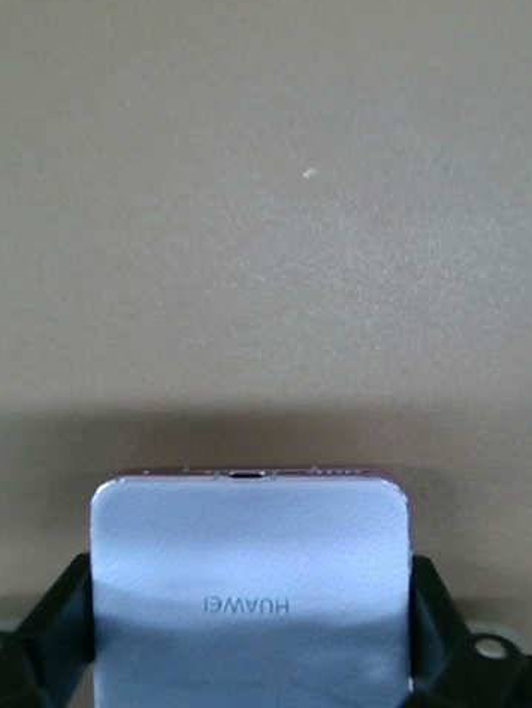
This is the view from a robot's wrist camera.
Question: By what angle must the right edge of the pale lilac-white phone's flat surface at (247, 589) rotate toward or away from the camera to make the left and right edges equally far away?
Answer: turn it 6 deg away from the camera

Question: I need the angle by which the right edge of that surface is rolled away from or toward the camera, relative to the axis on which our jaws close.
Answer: 1 deg toward

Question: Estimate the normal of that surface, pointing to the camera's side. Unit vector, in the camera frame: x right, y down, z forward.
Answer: x=-0.07, y=-0.03, z=-1.00

